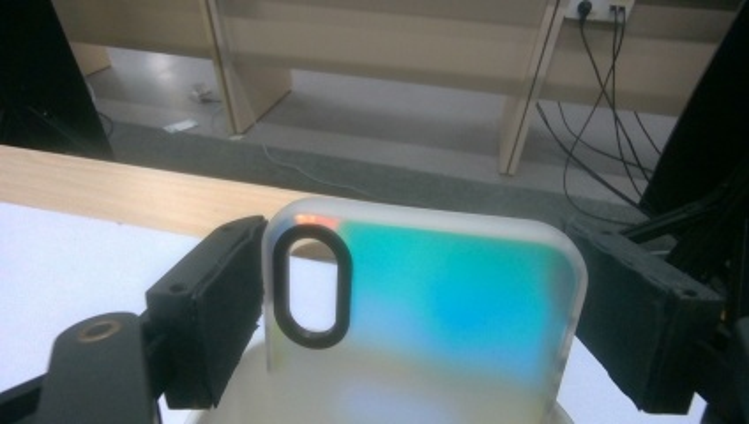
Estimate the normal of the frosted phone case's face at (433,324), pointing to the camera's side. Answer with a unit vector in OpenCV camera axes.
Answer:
[-0.08, 0.35, -0.93]
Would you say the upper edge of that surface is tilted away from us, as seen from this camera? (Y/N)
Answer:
N
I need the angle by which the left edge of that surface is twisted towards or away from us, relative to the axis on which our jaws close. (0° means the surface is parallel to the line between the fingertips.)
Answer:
5° away from us
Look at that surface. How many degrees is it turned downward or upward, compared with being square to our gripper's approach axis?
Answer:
2° downward
